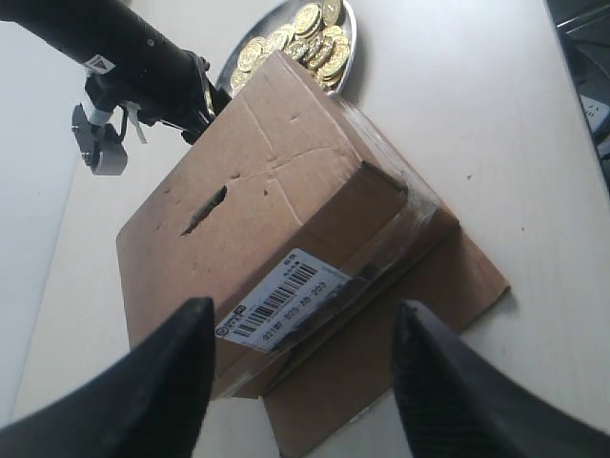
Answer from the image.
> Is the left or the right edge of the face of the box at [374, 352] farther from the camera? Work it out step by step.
Normal (right, down, forward): [-0.64, -0.31, -0.70]
Result: Left.
